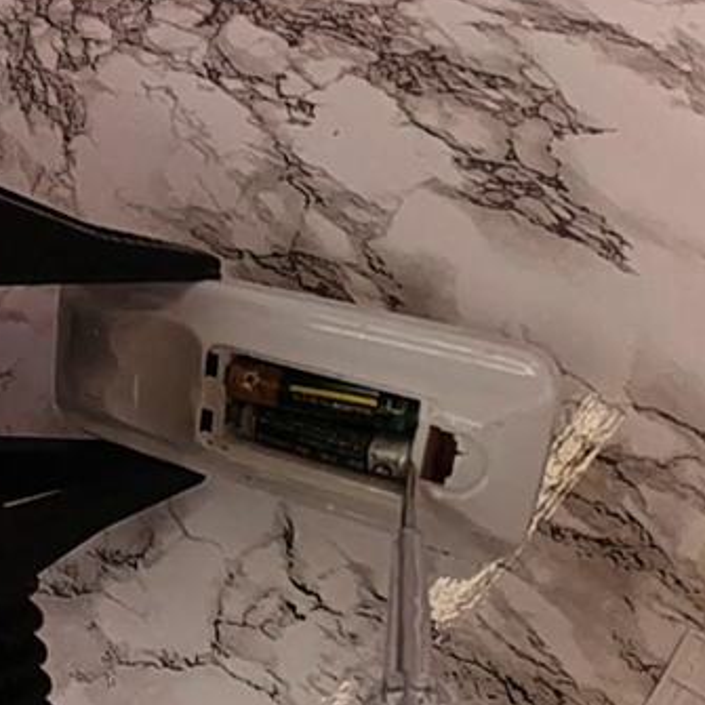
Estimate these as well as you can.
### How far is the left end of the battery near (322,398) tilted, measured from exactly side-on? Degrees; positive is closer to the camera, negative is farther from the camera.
-21

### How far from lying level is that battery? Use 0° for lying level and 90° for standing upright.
10 degrees

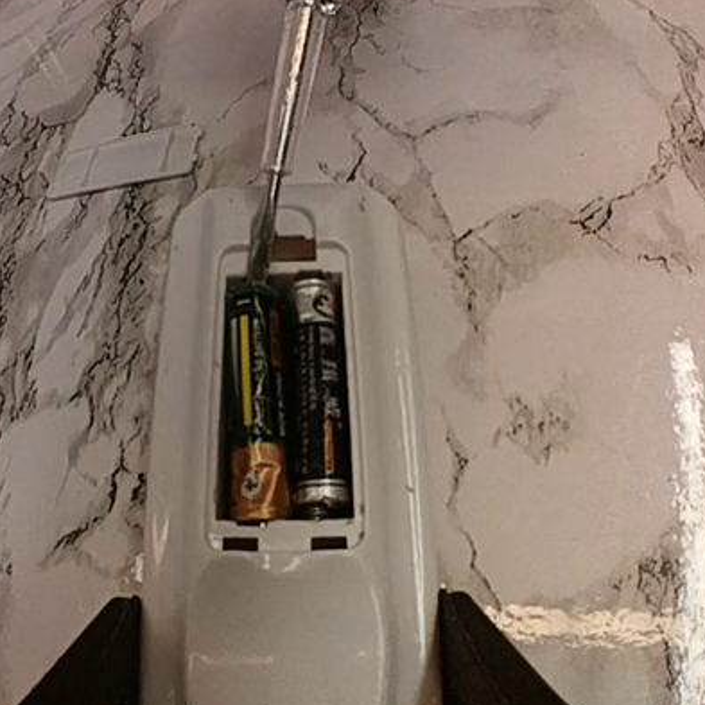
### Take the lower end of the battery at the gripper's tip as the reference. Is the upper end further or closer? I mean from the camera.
further

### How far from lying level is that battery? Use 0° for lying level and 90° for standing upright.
4 degrees

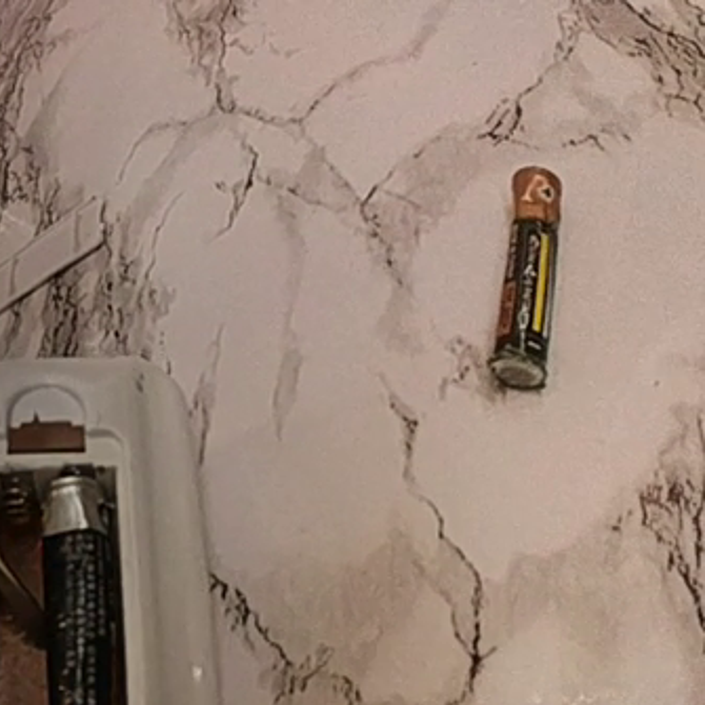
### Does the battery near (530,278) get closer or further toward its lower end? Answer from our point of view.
closer

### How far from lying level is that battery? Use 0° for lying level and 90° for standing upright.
1 degree

